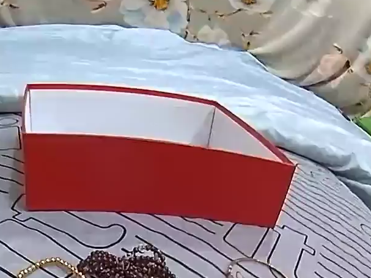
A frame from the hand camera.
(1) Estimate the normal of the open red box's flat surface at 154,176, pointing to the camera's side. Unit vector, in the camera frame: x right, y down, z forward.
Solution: x=0.30, y=0.38, z=-0.87
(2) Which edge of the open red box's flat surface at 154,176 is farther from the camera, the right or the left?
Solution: the right edge
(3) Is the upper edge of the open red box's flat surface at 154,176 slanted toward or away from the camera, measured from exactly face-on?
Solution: toward the camera
